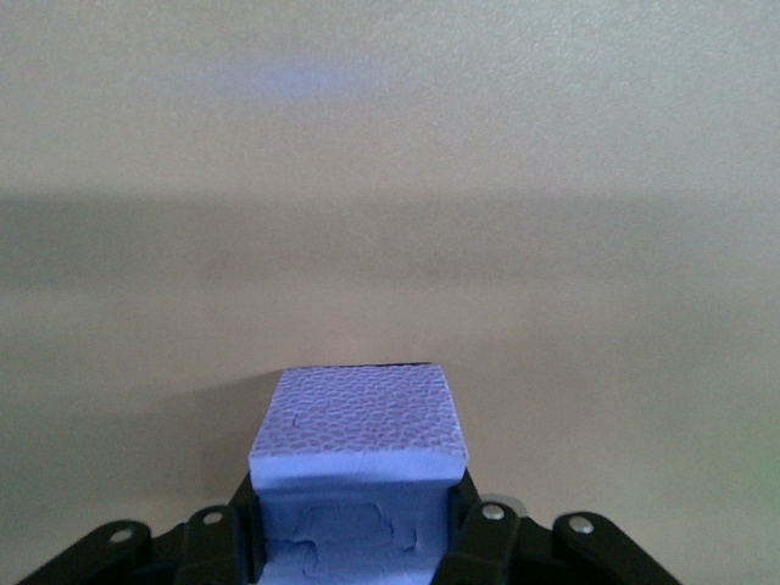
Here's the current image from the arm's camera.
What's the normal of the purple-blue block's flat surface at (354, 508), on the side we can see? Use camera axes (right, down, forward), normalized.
(0.08, 0.14, -0.99)
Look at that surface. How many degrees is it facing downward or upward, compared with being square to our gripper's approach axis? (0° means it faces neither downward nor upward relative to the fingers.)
2 degrees down
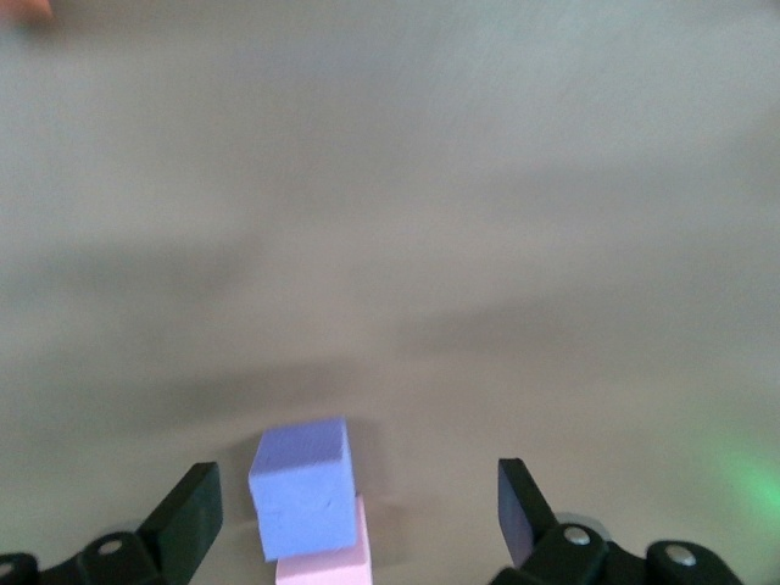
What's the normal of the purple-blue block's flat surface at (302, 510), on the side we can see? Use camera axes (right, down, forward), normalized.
(0.14, 0.26, -0.95)
